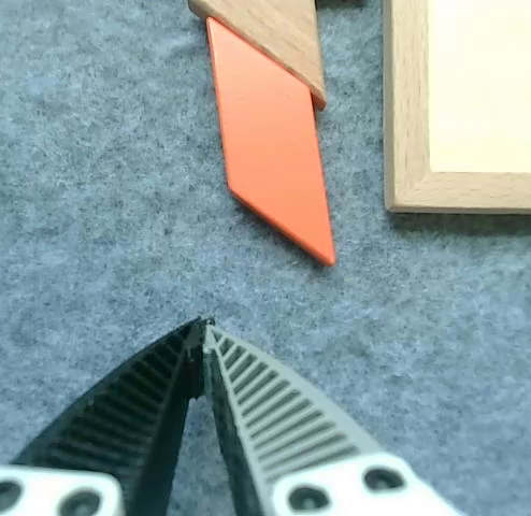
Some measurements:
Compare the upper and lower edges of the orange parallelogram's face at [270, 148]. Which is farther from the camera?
the upper edge

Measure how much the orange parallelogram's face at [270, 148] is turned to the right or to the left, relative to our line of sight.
3° to the right

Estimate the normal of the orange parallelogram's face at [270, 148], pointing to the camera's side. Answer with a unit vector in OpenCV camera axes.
[0.05, -0.07, -1.00]

